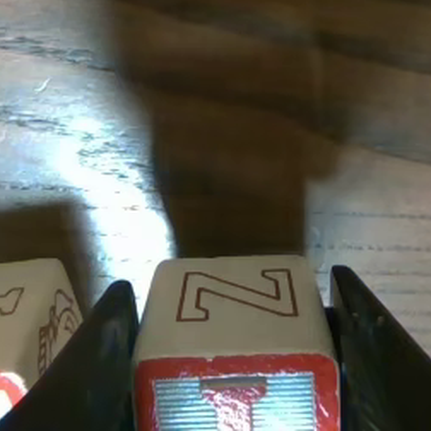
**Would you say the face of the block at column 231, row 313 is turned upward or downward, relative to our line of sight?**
up

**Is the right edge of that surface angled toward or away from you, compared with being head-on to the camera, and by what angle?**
2° toward

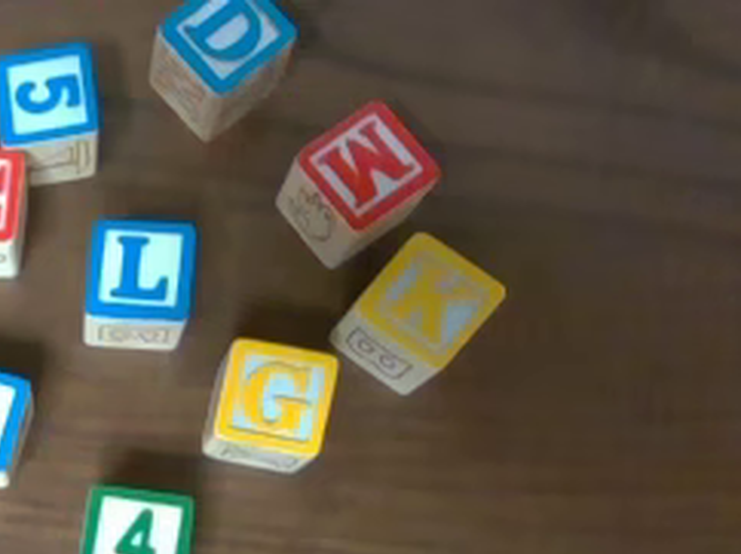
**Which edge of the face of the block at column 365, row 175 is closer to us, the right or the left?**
left

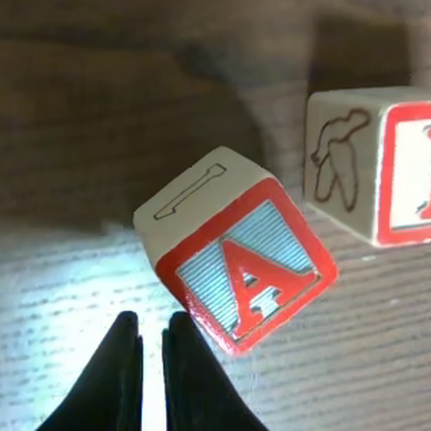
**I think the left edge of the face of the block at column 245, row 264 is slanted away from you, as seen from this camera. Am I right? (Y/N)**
N

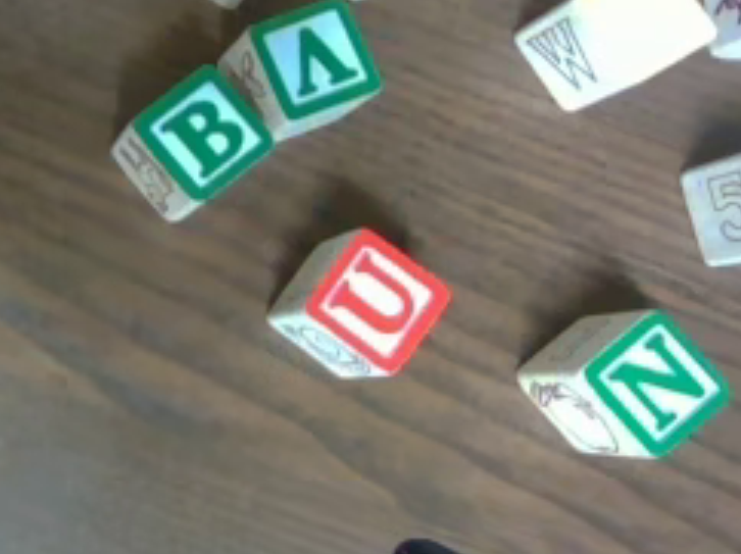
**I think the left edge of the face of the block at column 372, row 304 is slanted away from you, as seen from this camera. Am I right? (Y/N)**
N

